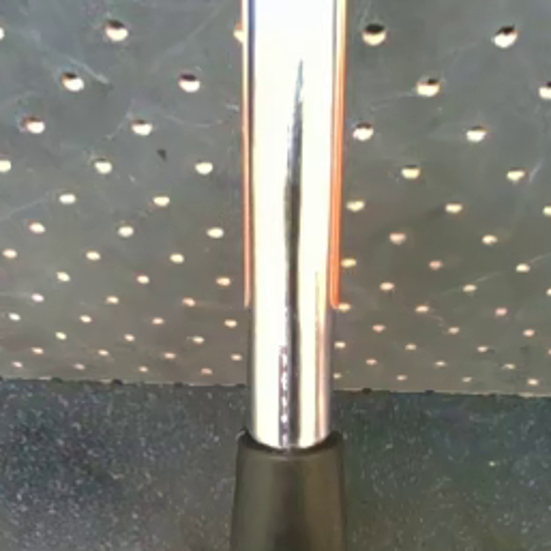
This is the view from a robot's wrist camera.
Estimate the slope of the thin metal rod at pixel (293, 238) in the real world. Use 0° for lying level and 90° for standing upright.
43°

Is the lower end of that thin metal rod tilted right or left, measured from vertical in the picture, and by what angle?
1° left

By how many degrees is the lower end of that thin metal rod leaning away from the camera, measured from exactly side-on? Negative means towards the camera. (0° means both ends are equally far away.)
11

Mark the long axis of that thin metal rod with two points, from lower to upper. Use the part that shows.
(291, 449) and (296, 0)

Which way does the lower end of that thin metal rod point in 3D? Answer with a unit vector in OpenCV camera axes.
x=0.00, y=0.97, z=0.23

